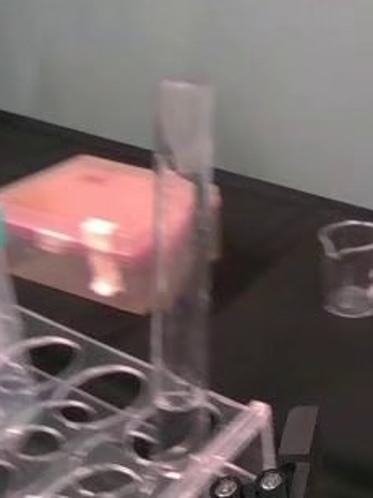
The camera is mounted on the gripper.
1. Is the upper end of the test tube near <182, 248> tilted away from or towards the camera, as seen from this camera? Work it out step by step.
Ends: upper <185, 82>; lower <180, 421>
Axis, lower to upper (right, down, forward): [0.01, -0.96, -0.27]
Result: towards
